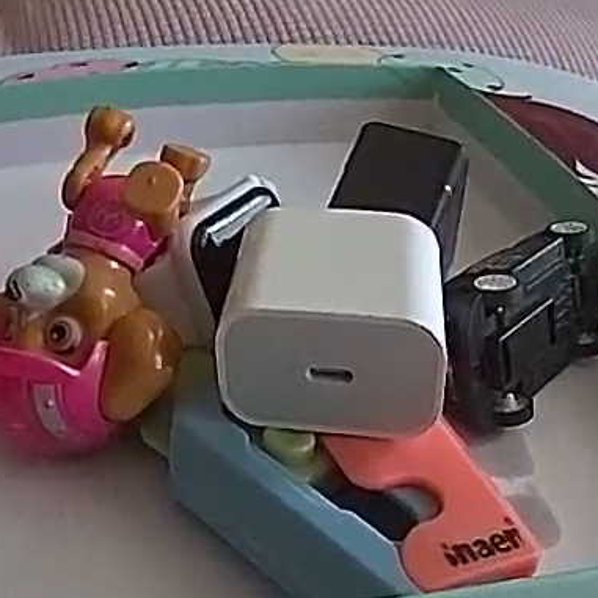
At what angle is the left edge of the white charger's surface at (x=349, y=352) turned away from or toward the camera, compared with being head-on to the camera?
away from the camera by 3 degrees

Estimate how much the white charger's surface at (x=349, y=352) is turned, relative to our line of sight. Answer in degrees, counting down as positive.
32

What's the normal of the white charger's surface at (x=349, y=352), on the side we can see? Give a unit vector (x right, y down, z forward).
[-0.08, 0.49, -0.87]

